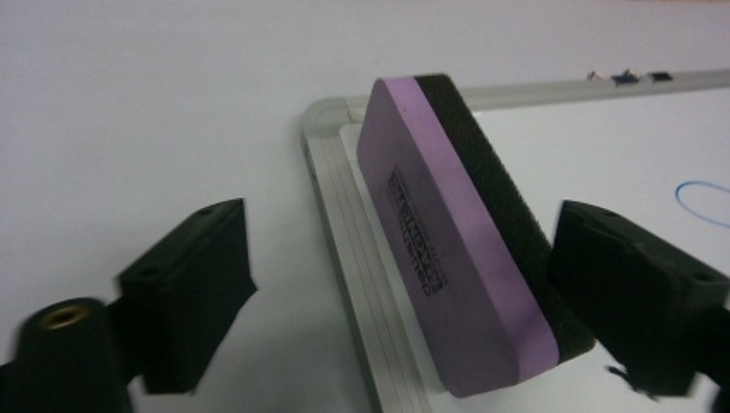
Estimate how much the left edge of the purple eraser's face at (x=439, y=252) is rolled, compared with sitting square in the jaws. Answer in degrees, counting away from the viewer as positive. 67
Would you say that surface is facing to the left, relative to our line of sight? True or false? True
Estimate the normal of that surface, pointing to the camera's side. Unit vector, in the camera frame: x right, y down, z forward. x=-0.92, y=0.17, z=-0.36
